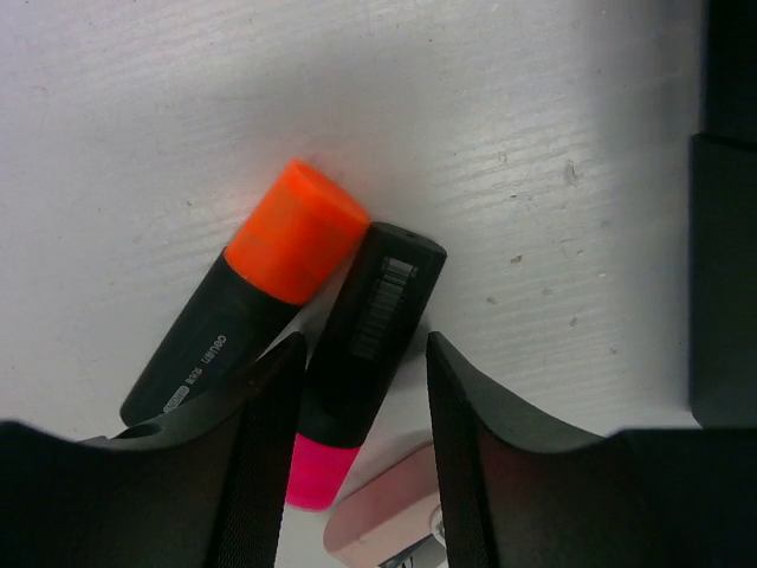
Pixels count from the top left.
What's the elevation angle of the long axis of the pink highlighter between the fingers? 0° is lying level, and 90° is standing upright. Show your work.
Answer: Ends: upper (408, 231); lower (301, 509)
Axis, lower to upper (right, down, forward): x=0.34, y=-0.90, z=-0.26
Up: x=0.03, y=0.43, z=-0.90
Result: 8 degrees
